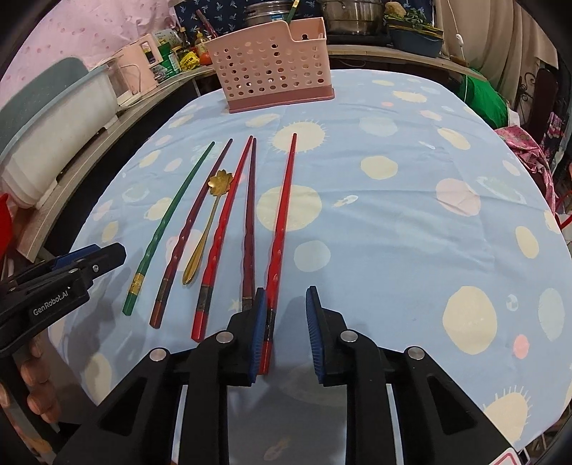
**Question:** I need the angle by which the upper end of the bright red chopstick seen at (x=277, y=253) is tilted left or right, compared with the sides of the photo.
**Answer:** Right by 7 deg.

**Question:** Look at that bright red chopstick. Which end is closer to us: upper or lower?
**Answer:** Lower.

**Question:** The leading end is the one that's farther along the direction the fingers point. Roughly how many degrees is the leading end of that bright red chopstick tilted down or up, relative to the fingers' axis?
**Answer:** Up by 41 deg.

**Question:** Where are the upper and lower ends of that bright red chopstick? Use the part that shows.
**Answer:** (x=294, y=133) and (x=263, y=374)

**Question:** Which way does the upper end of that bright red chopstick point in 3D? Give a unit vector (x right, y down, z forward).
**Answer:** x=0.09, y=-0.81, z=0.58

